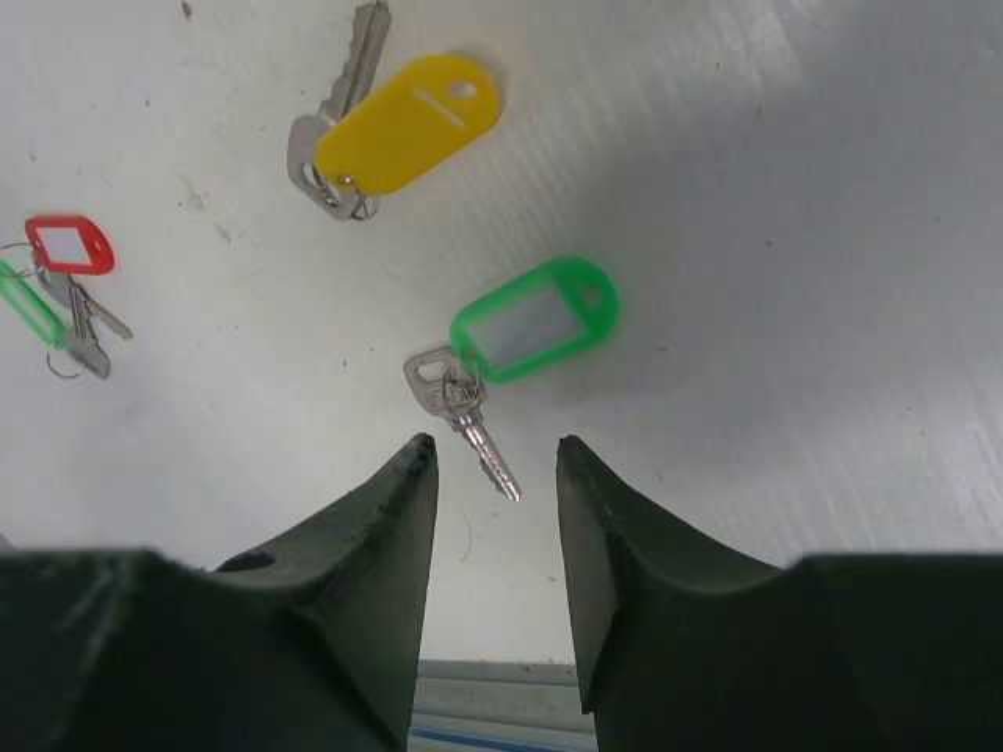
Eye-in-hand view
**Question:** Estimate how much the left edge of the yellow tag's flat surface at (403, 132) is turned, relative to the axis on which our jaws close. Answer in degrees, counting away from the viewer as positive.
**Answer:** 4

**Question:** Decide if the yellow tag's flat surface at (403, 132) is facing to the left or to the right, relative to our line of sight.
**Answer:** Left

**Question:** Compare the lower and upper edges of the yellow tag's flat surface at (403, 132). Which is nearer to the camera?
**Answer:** Upper

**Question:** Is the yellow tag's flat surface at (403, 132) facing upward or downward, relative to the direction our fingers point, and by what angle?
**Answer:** 12 deg down

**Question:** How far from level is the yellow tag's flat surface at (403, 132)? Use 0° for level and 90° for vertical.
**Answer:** 35 deg

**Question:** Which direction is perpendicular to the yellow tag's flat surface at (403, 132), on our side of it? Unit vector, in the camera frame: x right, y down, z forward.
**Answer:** (-0.07, 0.88, -0.46)

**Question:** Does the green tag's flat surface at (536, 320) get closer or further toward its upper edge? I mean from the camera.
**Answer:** Closer

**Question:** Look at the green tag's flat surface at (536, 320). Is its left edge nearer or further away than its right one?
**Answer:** Further away

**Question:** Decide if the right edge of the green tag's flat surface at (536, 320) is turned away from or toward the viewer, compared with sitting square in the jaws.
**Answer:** Toward

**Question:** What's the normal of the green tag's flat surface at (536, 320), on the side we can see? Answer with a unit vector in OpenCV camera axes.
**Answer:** (-0.47, 0.50, -0.73)

